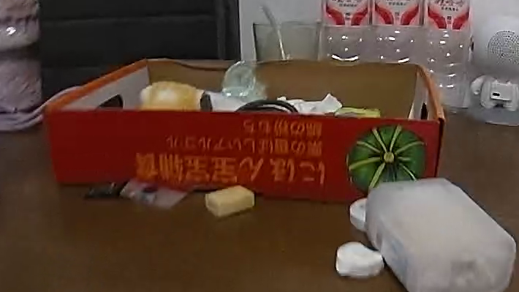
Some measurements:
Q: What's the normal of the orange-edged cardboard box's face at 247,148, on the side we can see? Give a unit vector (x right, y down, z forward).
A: (-0.21, 0.36, -0.91)
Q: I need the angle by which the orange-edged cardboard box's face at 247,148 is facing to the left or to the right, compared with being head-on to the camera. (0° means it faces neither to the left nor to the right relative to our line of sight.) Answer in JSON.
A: {"direction": "left", "degrees": 14}
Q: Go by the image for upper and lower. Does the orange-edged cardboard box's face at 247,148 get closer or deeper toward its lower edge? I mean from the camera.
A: deeper
